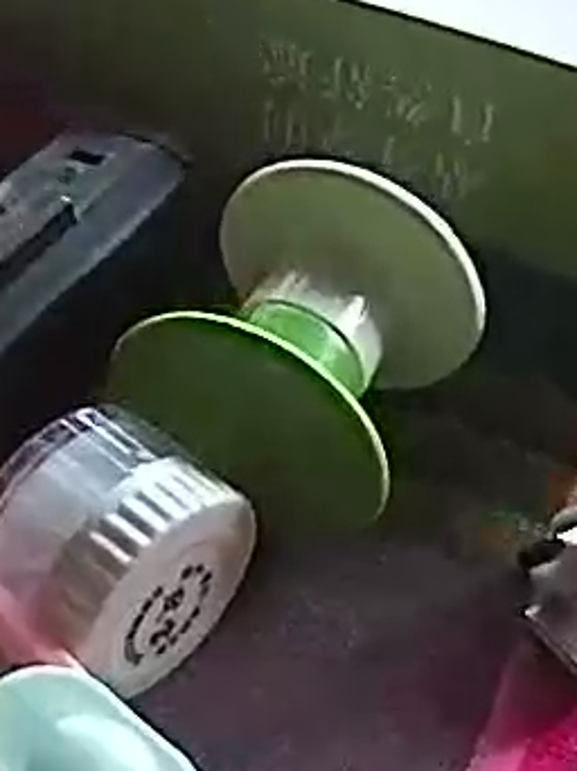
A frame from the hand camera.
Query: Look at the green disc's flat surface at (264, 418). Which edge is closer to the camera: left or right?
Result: the right edge
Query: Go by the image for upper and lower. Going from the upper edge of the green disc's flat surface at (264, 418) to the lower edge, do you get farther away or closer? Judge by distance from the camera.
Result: farther away
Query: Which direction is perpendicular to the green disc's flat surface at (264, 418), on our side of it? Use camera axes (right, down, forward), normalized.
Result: x=-0.36, y=0.53, z=-0.77
